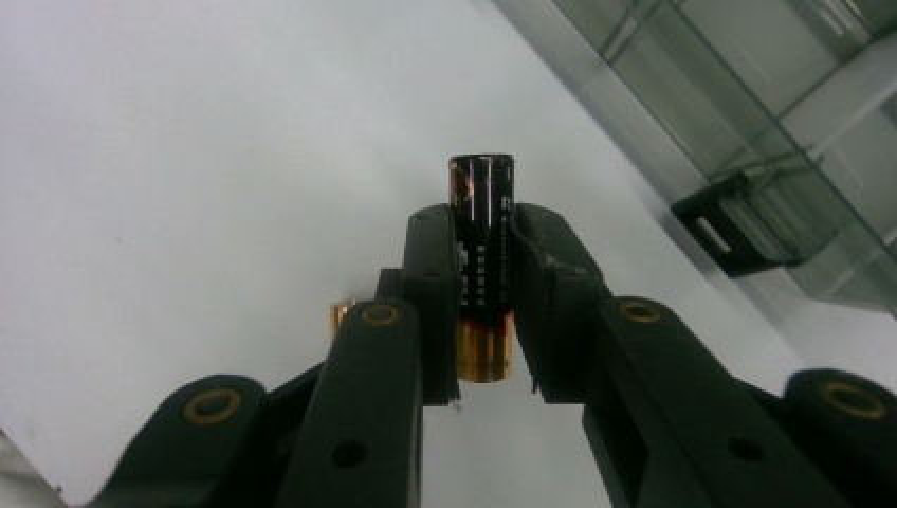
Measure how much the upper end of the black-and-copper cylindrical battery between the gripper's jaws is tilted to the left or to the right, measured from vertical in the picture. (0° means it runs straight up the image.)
Left by 3 deg.
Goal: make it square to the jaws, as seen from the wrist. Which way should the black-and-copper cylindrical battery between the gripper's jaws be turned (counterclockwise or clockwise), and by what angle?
Turn it CW by 4 deg.
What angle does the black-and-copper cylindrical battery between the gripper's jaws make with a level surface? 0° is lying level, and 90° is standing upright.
7 deg.
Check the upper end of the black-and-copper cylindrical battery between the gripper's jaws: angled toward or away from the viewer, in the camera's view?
Toward.
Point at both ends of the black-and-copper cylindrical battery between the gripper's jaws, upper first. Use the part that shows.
<479, 155> and <490, 382>
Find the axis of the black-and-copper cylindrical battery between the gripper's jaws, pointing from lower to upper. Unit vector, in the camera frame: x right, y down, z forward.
x=-0.06, y=-0.99, z=-0.14
